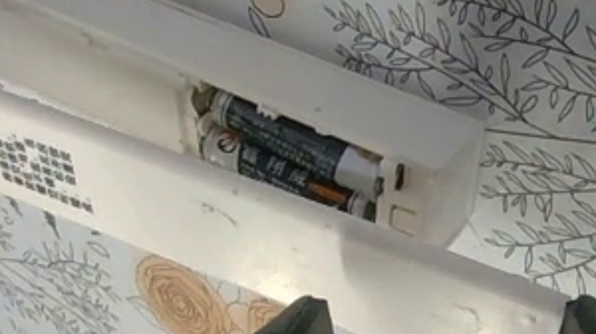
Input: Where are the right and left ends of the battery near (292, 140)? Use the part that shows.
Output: (384, 183) and (195, 96)
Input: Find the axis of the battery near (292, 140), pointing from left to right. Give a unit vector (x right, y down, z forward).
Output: [0.79, 0.38, -0.47]
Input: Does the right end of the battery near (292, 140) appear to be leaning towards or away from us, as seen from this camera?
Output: Towards us
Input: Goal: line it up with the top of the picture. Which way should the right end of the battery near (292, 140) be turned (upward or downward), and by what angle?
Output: Turn it 25° upward
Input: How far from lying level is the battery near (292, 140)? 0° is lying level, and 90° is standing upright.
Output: 2°
